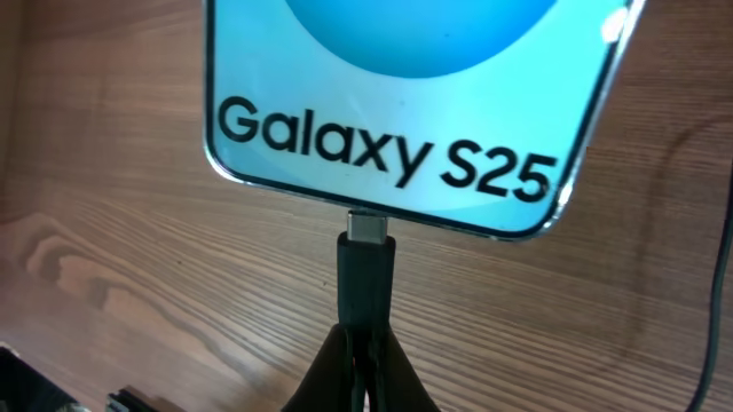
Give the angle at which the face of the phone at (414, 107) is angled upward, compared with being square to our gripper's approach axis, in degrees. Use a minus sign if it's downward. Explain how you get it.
Normal (right, down, forward): (-0.19, 0.31, -0.93)
Fingers: (0.00, -0.42, 0.91)
Result: 6
